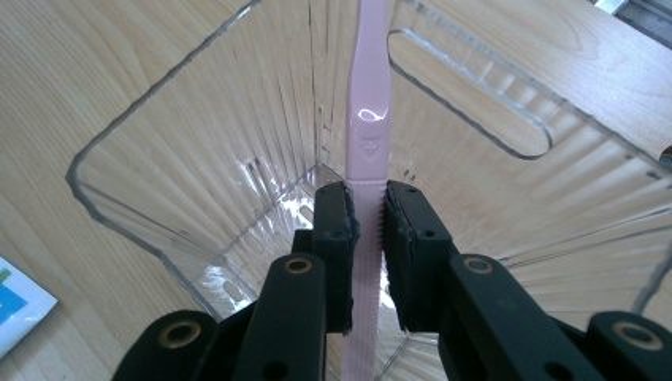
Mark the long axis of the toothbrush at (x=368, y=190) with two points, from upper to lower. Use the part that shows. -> (x=372, y=0) and (x=364, y=380)
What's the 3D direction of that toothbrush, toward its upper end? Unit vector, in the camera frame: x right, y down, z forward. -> [0.00, -0.98, -0.18]
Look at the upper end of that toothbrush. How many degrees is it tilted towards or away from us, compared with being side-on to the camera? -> 14° towards us
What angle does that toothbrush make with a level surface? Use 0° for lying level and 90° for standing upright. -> 32°
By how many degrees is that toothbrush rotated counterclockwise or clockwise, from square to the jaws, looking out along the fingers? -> 0°
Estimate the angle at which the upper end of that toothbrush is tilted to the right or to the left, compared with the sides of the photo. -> 1° to the right
